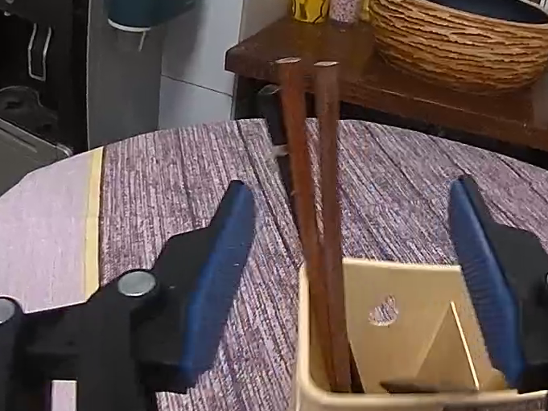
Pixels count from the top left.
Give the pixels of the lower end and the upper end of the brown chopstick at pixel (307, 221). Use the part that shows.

(331, 382) and (288, 57)

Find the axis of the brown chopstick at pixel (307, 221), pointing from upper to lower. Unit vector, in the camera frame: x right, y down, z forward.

x=0.13, y=0.91, z=0.40

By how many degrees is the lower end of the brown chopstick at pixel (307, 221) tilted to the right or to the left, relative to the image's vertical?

7 degrees right

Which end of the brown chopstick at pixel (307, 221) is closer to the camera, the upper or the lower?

upper

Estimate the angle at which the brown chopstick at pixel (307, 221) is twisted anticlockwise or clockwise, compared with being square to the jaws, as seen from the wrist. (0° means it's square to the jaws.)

5 degrees anticlockwise

